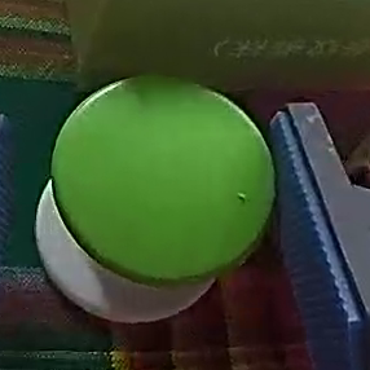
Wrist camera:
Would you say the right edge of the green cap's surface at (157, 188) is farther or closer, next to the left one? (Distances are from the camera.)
farther
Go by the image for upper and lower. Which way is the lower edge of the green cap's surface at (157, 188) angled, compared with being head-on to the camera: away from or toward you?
toward me
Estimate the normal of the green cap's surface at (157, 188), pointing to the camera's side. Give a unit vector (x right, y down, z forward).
(0.21, -0.32, -0.92)
